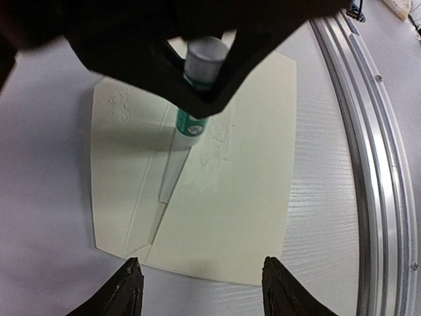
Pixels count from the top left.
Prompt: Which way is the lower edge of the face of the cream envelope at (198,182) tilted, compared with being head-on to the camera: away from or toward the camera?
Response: toward

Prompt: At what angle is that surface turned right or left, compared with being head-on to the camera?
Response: 10° right

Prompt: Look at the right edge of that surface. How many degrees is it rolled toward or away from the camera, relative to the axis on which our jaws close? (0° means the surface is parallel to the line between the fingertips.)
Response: 12° away

